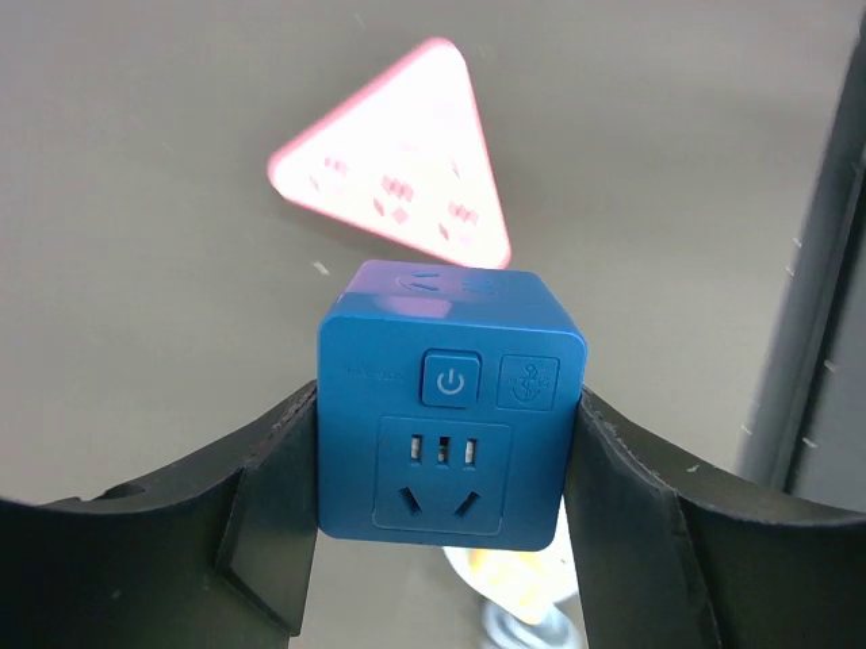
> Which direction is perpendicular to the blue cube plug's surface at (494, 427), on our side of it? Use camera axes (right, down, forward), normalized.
(-0.03, 0.21, -0.98)
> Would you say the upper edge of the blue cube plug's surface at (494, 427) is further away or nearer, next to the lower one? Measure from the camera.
Nearer.
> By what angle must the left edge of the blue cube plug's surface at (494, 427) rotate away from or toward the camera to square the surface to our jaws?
0°.
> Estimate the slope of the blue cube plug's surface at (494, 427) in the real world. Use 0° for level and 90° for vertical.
14°.
